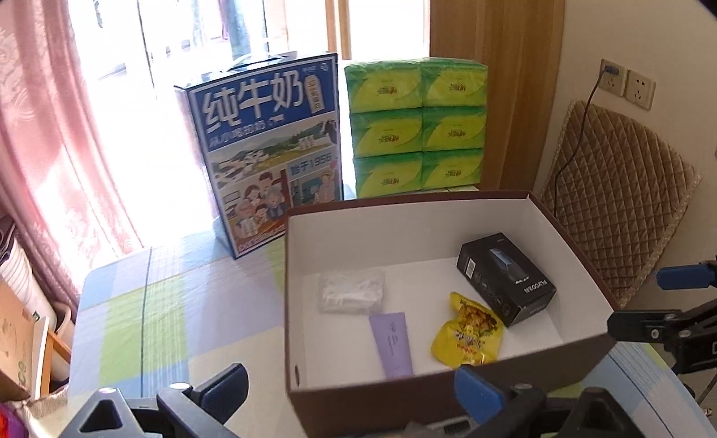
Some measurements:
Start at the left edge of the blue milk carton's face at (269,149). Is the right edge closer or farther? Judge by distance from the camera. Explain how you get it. Normal (right, down, forward): (0.63, 0.44, -0.64)
Result: Farther
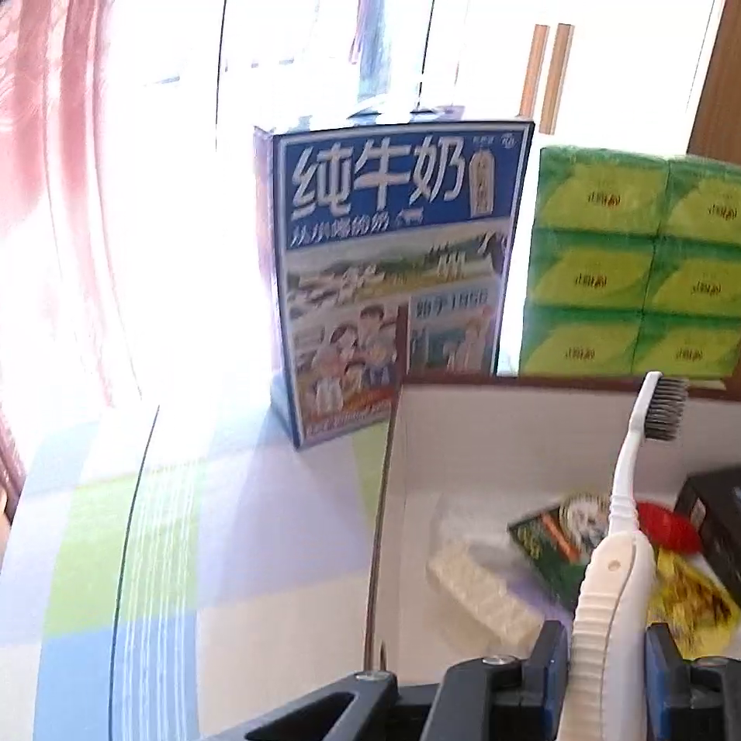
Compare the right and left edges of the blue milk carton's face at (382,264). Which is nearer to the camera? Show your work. Normal (right, down, forward): (0.39, 0.46, -0.79)
Result: The left edge
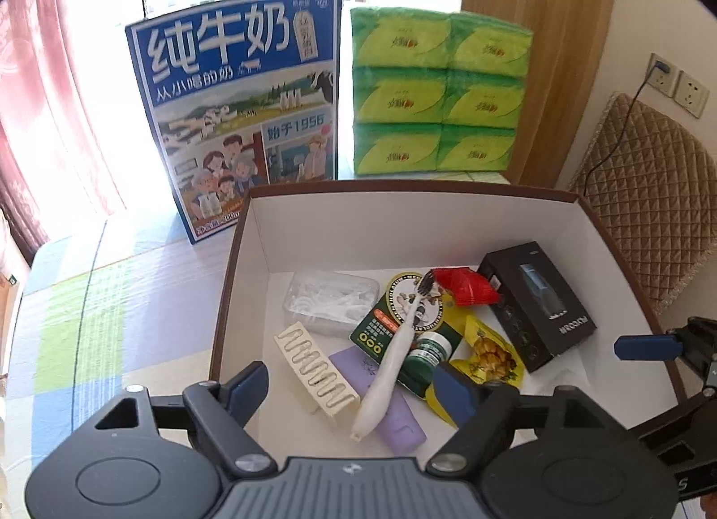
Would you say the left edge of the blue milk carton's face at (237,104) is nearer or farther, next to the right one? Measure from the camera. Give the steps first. Normal (right, down, forward): (0.58, 0.62, -0.53)
Result: Nearer
